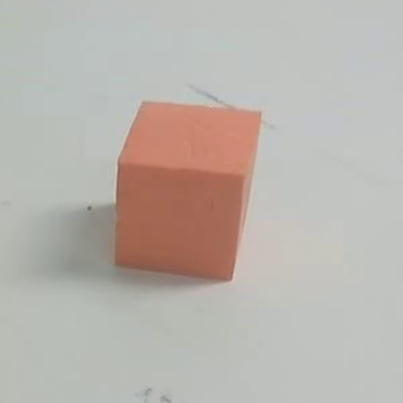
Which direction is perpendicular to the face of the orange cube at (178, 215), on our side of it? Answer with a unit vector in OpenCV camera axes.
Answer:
(-0.06, 0.56, -0.82)
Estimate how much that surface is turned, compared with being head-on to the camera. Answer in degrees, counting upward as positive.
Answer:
-35
